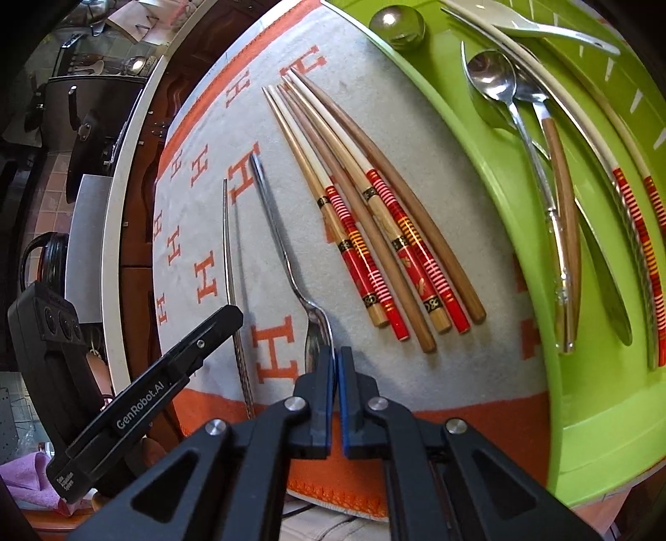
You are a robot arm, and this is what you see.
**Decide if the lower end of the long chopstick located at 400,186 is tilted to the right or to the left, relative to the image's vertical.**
Right.

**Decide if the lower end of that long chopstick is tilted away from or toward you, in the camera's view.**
Toward.

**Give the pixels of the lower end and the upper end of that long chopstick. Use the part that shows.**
482,322 and 294,69

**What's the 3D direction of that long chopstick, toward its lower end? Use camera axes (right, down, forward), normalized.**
x=0.40, y=0.85, z=-0.35

